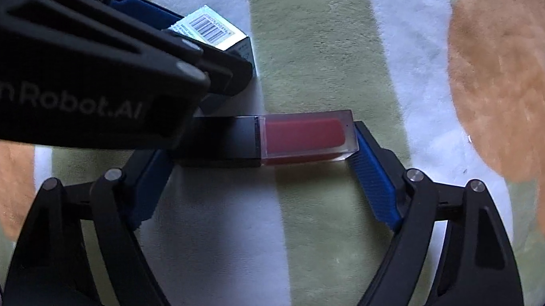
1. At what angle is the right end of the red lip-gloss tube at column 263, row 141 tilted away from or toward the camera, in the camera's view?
2 degrees away.
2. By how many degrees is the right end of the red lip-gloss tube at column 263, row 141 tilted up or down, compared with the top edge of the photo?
3 degrees up.
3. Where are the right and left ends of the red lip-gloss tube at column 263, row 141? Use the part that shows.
column 356, row 132 and column 170, row 142
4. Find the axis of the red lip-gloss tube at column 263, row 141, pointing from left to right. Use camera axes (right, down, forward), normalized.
[1.00, -0.06, 0.07]
